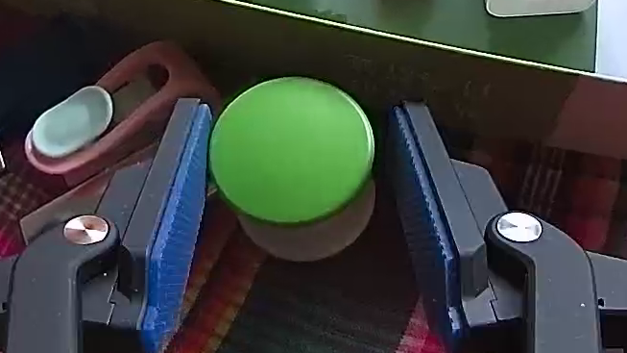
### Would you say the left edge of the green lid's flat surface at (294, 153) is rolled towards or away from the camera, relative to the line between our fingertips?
away from the camera

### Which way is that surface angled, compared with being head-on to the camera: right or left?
left

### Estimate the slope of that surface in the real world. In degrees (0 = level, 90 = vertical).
2°

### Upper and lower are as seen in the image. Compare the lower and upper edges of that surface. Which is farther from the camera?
the upper edge

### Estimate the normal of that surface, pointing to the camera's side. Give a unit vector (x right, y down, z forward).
(-0.11, -0.33, -0.94)

